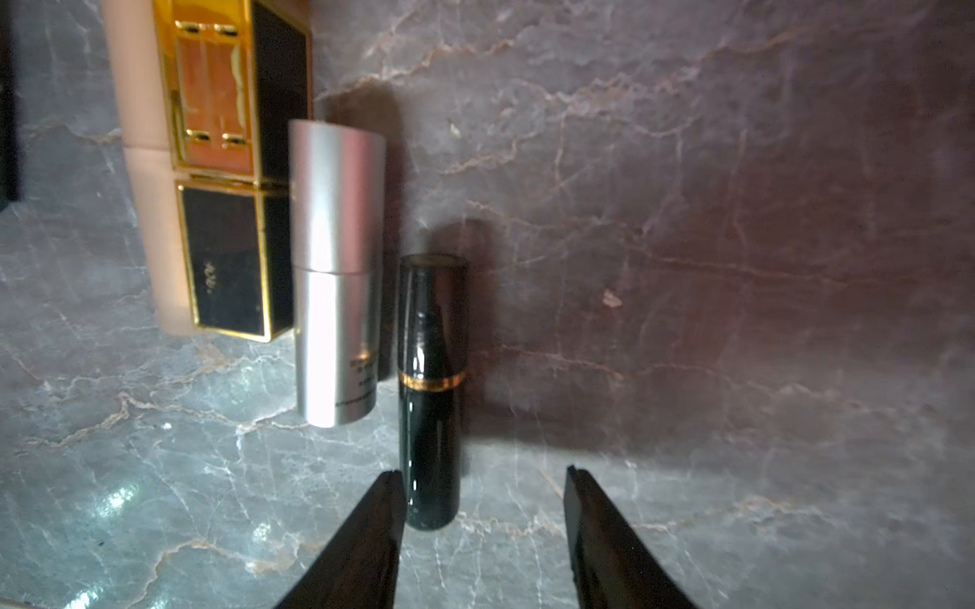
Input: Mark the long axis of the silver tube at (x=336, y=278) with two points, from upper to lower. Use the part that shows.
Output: (x=340, y=125) and (x=333, y=426)
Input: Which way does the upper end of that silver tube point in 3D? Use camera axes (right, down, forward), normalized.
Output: [0.15, -0.94, -0.31]
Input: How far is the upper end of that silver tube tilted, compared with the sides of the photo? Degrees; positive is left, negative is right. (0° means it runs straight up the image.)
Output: -1
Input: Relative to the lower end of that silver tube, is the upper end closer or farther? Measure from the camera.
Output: closer
